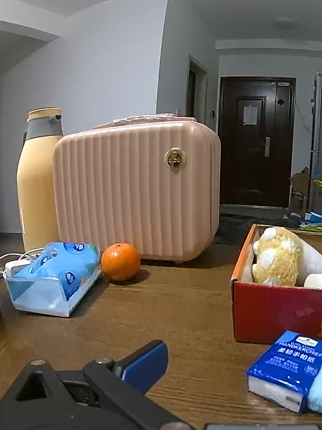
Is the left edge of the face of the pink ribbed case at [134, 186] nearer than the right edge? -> No
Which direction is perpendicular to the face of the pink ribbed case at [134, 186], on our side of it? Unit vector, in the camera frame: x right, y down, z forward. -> x=-0.36, y=0.21, z=-0.91
